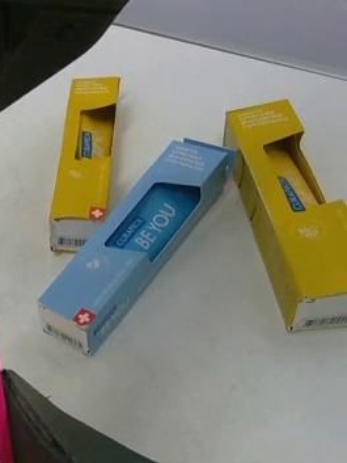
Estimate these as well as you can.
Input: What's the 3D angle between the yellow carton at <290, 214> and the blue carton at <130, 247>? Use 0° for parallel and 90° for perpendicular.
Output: 33 deg
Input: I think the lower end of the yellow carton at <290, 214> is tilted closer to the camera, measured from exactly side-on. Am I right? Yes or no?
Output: yes
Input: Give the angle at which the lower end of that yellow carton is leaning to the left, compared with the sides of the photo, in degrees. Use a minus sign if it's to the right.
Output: -18
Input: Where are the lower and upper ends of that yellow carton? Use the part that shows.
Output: <326, 328> and <253, 101>
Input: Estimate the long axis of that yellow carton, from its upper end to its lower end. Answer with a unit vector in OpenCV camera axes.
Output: (0.12, 0.73, -0.68)
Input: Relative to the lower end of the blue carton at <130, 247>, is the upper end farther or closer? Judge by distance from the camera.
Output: farther
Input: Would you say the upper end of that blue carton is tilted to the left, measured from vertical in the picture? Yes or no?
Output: no
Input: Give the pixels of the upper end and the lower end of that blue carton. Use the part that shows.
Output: <214, 140> and <57, 340>
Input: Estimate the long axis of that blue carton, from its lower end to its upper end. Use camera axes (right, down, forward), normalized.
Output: (0.43, -0.63, 0.64)
